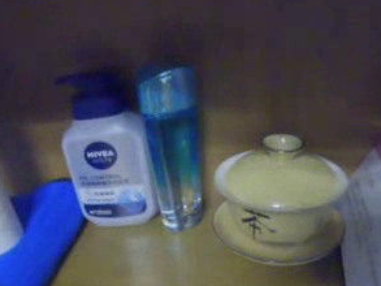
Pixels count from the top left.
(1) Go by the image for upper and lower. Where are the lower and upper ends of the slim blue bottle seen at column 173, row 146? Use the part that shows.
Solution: column 184, row 230 and column 163, row 64
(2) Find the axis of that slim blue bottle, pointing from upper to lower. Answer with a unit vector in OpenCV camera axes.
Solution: x=0.08, y=0.90, z=0.43
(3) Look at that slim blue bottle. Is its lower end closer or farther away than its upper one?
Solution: farther away
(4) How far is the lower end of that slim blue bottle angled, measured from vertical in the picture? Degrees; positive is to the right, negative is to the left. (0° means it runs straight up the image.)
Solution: 7
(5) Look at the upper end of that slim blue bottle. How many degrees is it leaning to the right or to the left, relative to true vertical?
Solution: 0 deg
